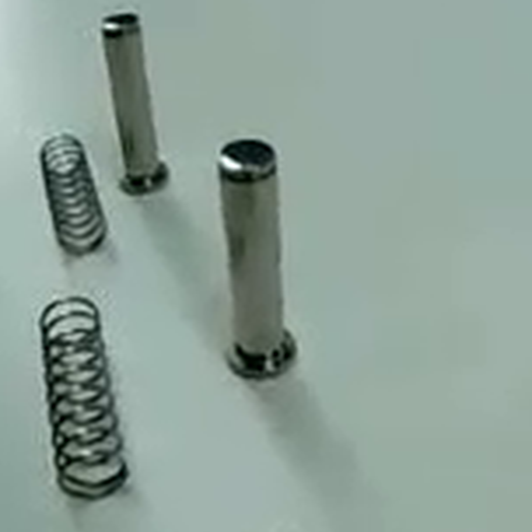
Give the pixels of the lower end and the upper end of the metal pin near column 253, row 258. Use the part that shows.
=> column 263, row 376 and column 244, row 140
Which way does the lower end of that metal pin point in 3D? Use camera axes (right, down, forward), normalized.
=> x=0.05, y=0.75, z=0.66
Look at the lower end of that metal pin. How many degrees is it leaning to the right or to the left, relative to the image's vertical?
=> right by 5 degrees
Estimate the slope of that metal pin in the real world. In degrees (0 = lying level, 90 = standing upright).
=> 89 degrees
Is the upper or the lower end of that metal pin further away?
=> lower
